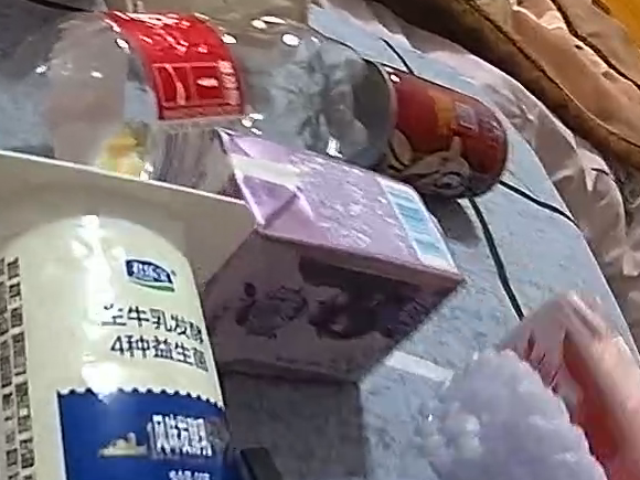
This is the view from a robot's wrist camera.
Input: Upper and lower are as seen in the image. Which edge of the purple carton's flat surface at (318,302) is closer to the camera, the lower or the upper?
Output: upper
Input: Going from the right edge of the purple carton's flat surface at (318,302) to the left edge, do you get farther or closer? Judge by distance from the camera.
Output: closer
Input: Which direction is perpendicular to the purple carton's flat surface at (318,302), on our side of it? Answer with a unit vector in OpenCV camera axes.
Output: [0.31, 0.72, -0.62]
